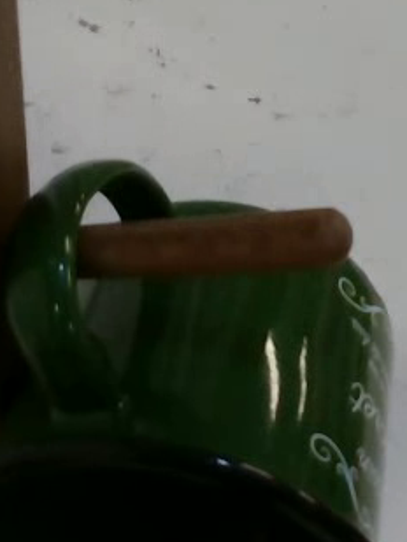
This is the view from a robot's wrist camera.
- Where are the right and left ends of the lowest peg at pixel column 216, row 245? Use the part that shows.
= column 352, row 232 and column 78, row 257
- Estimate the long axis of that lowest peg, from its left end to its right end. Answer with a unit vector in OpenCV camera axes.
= x=0.85, y=-0.07, z=-0.52
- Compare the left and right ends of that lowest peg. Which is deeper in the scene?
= The left end.
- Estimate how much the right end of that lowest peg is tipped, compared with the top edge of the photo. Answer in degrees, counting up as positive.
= 5
